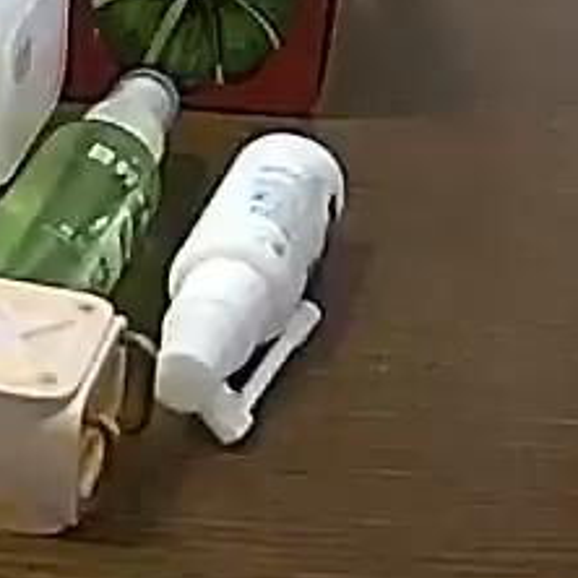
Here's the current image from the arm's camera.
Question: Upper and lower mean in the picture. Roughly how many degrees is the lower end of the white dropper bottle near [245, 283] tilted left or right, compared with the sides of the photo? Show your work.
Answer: Ends: lower [185, 430]; upper [304, 136]
Result: 22° left

